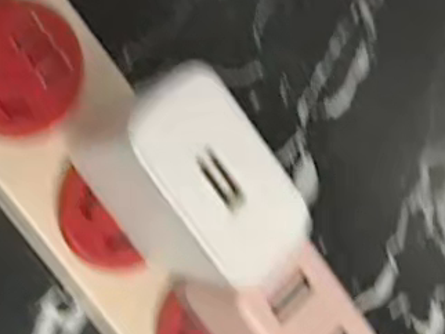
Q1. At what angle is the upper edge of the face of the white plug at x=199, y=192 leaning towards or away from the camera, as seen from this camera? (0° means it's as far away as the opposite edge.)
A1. 1 degree towards the camera

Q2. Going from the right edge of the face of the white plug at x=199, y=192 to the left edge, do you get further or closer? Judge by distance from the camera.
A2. closer

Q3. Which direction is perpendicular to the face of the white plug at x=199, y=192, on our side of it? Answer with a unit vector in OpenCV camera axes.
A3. x=0.36, y=0.00, z=-0.93

